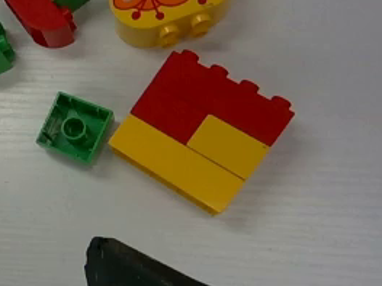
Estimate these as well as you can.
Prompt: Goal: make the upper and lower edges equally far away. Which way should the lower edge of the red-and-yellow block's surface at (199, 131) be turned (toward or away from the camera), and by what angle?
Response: turn it away from the camera by 12°

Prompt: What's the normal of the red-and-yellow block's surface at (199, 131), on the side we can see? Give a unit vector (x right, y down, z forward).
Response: (0.05, -0.18, -0.98)

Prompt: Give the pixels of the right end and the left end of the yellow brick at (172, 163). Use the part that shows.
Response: (232, 199) and (116, 130)

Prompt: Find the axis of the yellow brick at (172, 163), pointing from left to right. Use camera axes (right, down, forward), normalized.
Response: (0.84, 0.53, -0.06)

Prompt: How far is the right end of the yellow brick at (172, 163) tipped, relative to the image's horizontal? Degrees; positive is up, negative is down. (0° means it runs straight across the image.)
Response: -31

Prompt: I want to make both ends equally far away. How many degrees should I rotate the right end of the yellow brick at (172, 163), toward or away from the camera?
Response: turn it away from the camera by 3°

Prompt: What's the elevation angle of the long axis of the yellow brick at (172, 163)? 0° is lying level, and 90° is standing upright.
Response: 0°

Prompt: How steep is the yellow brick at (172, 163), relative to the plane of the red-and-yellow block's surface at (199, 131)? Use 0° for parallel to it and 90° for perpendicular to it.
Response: 0°

